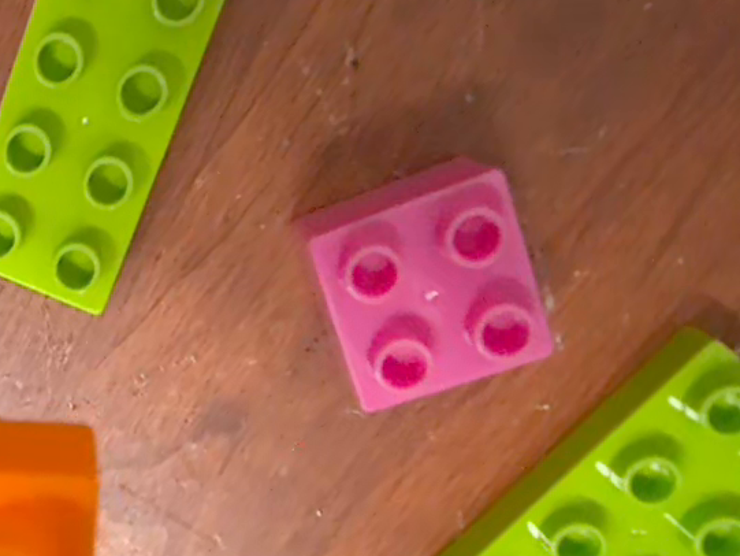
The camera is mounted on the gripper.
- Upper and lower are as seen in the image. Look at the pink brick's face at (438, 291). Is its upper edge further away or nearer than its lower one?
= Nearer.
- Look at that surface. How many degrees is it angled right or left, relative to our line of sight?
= Right by 13 deg.
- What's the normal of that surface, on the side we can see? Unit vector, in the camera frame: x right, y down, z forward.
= (0.16, 0.15, -0.98)
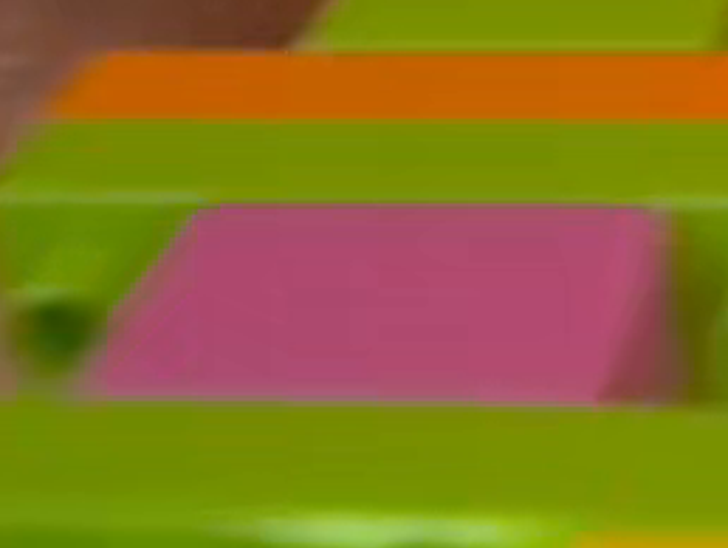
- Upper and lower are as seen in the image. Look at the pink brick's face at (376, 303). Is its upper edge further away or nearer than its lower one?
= Further away.
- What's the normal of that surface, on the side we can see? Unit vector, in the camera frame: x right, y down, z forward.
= (-0.15, -0.84, -0.51)
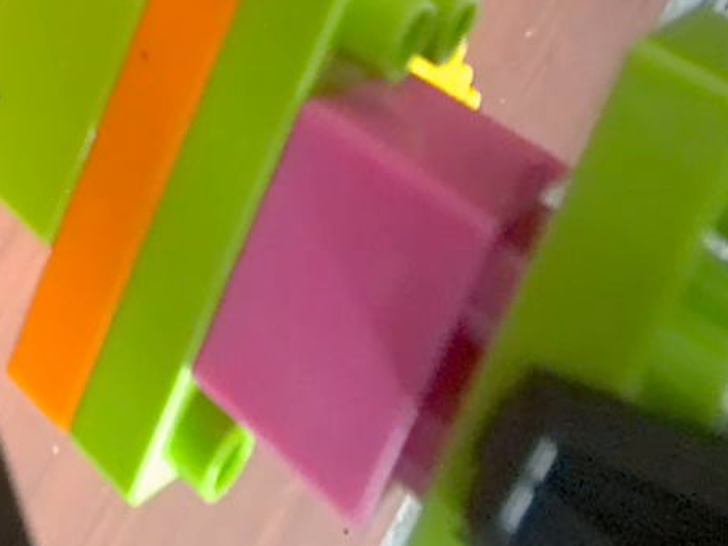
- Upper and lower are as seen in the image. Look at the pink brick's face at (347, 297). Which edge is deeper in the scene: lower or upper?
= The lower edge.
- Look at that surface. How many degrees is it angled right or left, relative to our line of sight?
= Left by 21 deg.
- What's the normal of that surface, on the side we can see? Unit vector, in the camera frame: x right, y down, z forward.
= (-0.33, 0.29, -0.90)
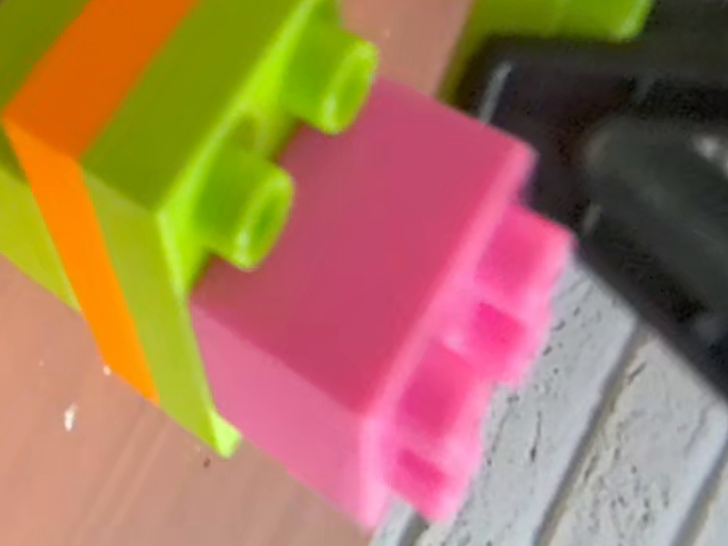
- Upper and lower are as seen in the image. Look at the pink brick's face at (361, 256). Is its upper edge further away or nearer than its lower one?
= Further away.
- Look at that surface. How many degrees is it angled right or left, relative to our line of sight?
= Right by 10 deg.
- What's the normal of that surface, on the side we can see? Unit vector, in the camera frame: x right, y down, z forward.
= (0.16, -0.36, -0.92)
